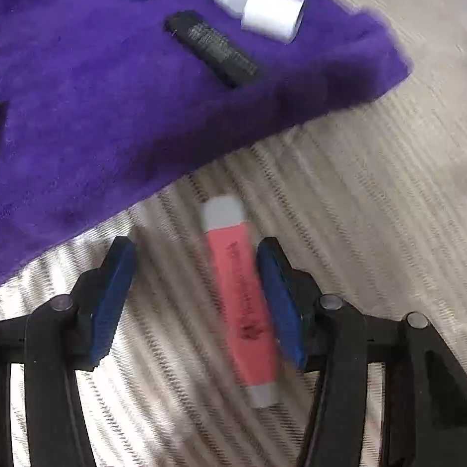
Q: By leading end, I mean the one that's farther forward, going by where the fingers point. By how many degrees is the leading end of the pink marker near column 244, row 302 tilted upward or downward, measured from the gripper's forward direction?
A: 49° up.
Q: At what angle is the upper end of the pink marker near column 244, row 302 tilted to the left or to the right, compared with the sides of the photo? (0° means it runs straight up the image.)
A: 12° left.
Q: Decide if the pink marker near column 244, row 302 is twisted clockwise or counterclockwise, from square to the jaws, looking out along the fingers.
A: CCW.
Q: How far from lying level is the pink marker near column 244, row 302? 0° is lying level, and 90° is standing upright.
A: 0°.
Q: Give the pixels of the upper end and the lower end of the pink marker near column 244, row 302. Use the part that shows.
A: column 220, row 195 and column 266, row 407
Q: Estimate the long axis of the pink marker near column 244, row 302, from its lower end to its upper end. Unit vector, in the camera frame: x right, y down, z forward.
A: (-0.22, -0.95, 0.20)
